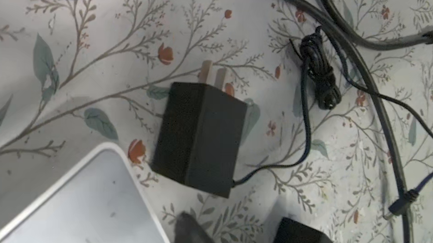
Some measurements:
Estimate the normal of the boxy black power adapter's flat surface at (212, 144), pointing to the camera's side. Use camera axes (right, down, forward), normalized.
x=0.75, y=0.11, z=-0.65
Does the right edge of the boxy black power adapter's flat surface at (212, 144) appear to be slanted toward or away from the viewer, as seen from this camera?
Away from the viewer.
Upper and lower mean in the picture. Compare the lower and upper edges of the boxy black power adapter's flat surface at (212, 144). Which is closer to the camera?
The upper edge.
